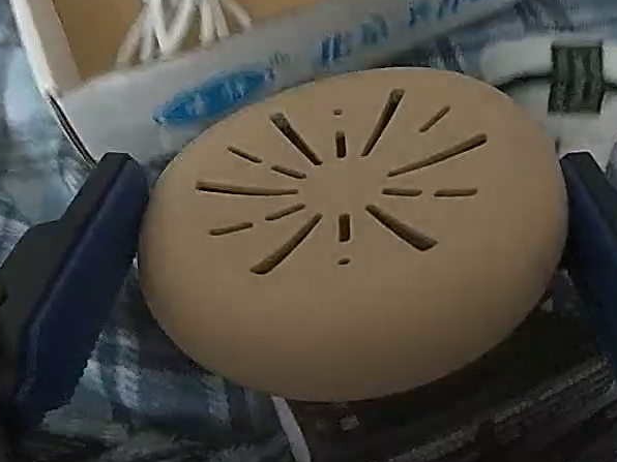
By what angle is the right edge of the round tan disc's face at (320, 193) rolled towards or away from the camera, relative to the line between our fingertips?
towards by 8 deg
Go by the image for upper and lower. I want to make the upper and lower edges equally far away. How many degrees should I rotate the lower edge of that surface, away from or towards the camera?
turn it away from the camera by 42 deg
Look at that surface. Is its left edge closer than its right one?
no
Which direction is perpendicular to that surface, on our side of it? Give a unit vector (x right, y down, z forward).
[-0.16, -0.62, -0.77]
